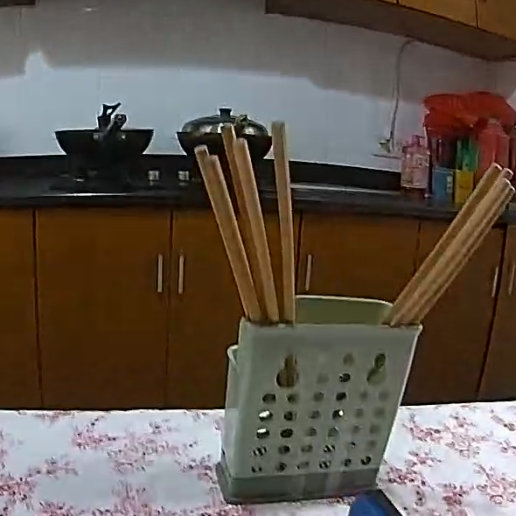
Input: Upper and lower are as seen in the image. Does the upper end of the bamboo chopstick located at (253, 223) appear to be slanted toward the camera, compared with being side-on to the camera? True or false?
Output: true
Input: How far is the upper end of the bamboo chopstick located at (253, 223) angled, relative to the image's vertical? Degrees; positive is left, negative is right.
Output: 11
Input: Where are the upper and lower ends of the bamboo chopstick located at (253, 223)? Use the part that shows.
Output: (231, 123) and (271, 323)
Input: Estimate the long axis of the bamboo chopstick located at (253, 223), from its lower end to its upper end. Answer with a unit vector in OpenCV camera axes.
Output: x=-0.15, y=-0.80, z=-0.58
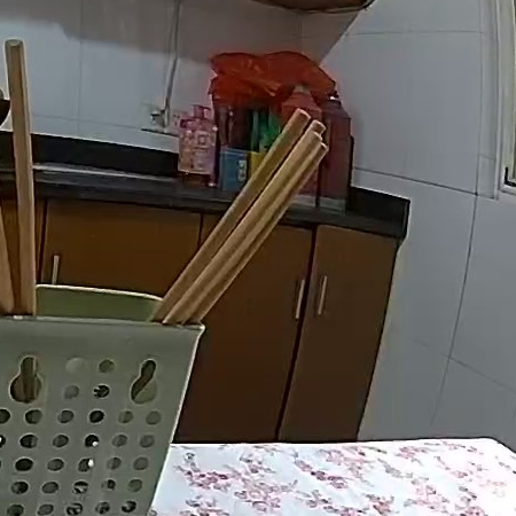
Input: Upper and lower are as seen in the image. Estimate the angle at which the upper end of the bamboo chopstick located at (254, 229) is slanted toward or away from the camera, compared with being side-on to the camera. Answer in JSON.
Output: {"direction": "toward", "degrees": 6}
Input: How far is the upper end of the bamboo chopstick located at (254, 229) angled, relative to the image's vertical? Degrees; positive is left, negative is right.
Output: -36
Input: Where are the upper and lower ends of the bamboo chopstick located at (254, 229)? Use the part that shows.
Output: (322, 129) and (181, 327)
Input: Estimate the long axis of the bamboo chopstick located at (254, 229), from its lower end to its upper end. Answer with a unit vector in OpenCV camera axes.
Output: x=0.62, y=-0.77, z=-0.13
